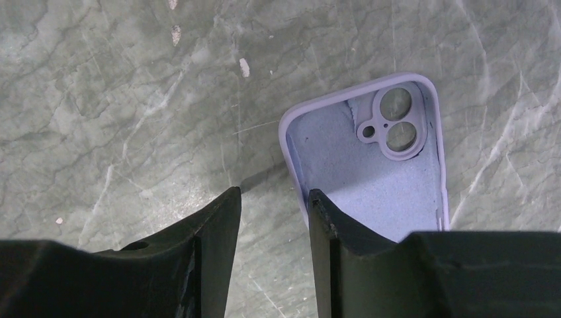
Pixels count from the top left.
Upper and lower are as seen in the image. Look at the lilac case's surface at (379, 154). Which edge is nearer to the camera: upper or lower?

The upper edge

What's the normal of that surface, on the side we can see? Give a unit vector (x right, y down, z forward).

[0.06, 0.40, -0.91]

